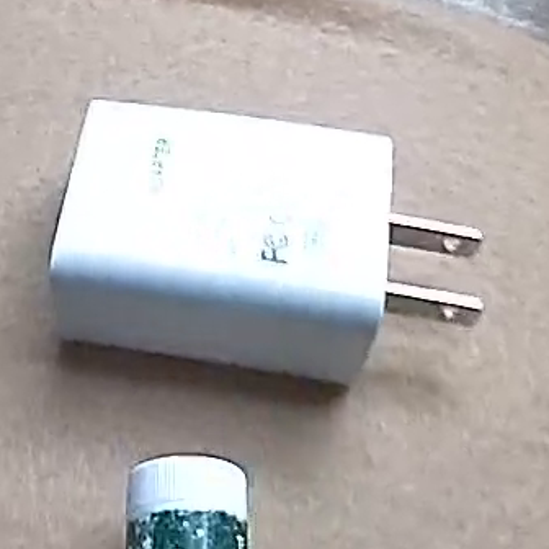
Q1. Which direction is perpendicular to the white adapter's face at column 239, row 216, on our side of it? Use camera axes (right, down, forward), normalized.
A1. [0.11, -0.54, -0.84]

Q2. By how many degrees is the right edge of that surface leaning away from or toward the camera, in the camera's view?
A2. Away from the camera by 5 degrees.

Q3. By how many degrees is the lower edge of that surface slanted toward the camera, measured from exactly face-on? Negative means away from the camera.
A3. 36

